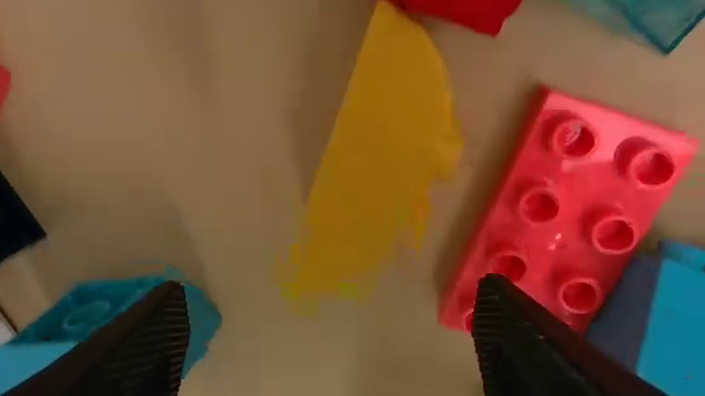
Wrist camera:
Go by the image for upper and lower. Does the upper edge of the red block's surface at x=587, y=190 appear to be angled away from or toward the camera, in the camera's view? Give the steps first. Normal (right, down, forward): x=-0.15, y=0.32, z=-0.94
Result: Toward
